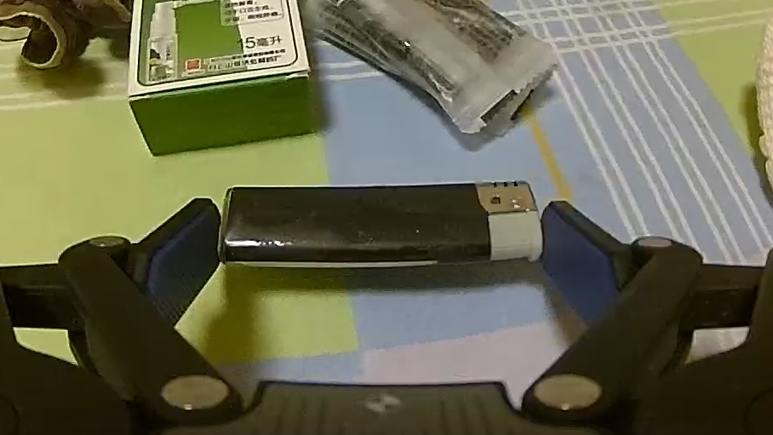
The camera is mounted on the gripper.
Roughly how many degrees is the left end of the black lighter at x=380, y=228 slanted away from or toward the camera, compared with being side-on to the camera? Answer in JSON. {"direction": "toward", "degrees": 2}
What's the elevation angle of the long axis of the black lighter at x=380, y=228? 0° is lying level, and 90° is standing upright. 1 deg.
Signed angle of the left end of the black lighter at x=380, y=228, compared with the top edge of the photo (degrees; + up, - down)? -3
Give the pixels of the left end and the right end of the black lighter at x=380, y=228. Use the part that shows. x=218, y=232 and x=541, y=217
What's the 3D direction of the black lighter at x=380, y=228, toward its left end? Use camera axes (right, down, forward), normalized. (-1.00, 0.05, -0.04)
